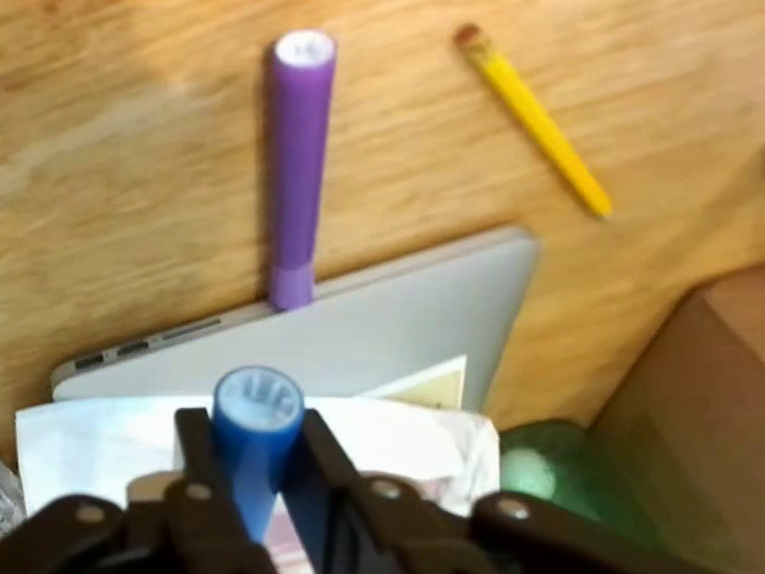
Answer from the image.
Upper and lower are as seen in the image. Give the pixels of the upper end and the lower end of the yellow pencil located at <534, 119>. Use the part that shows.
<460, 26> and <609, 214>
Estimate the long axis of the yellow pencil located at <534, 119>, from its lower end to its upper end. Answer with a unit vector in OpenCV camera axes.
(-0.48, -0.35, -0.80)
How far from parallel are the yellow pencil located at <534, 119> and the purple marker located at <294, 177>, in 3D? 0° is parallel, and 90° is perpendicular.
38 degrees
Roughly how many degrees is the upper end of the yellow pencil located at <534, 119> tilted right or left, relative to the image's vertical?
38 degrees left
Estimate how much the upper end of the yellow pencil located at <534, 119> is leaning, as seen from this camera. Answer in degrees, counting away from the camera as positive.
-53
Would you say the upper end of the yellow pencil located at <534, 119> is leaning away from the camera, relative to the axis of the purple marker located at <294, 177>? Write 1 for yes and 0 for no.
0
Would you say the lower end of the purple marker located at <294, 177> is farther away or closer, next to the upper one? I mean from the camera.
farther away
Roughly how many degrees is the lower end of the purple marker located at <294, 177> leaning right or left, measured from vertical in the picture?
3 degrees left
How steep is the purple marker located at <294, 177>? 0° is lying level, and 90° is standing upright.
1 degree
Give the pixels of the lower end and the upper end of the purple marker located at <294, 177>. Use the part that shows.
<288, 311> and <301, 30>
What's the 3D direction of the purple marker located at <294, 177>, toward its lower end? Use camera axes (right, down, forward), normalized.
(-0.11, 0.61, 0.78)
